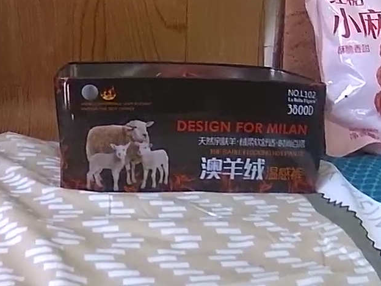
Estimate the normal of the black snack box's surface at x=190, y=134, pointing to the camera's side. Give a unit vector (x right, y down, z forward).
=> [0.18, 0.25, -0.95]
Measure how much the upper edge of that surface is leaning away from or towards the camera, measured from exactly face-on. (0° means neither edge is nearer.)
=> Towards by 14 deg
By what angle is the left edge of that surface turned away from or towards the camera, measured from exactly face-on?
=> Towards by 10 deg
